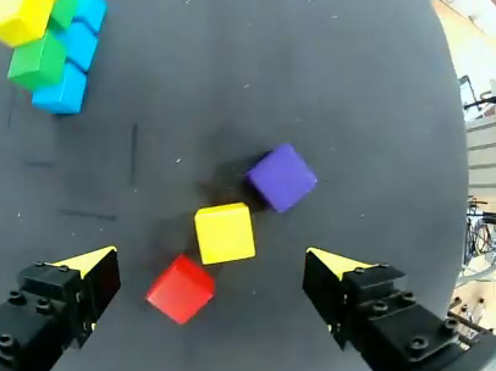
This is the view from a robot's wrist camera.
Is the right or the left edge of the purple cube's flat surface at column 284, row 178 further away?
right
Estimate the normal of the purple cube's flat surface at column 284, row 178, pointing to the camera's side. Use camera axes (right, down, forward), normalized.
[0.12, 0.00, -0.99]
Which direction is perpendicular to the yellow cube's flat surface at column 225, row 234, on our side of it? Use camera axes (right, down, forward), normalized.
[0.13, -0.01, -0.99]
